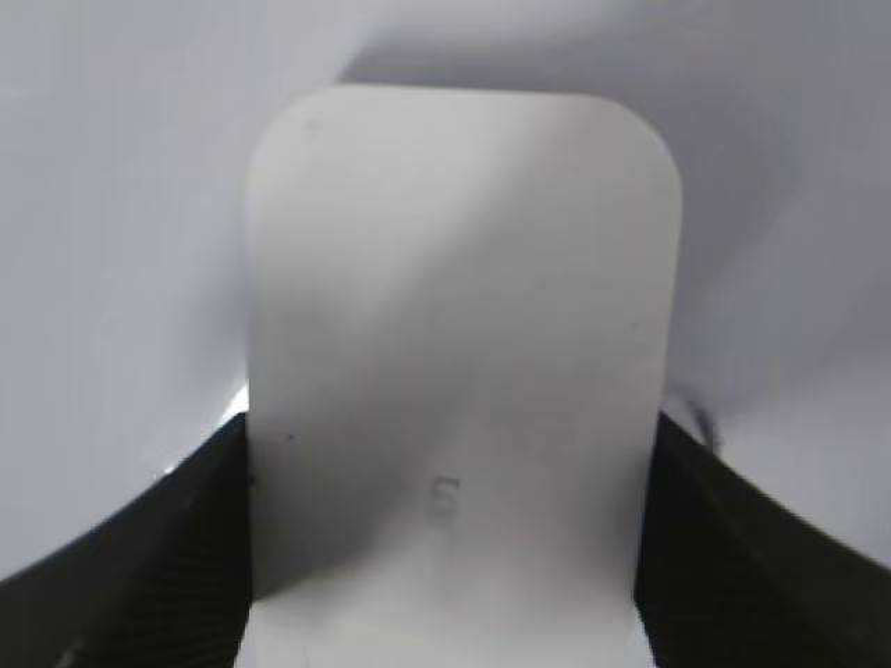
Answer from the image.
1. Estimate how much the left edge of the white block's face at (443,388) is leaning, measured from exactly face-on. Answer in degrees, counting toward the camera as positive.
-4
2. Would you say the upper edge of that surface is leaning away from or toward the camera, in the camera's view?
Toward.
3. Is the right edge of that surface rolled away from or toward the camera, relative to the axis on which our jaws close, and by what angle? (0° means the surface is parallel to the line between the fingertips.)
Toward by 5 degrees.
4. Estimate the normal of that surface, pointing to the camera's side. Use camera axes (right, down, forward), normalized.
x=-0.06, y=0.24, z=-0.97
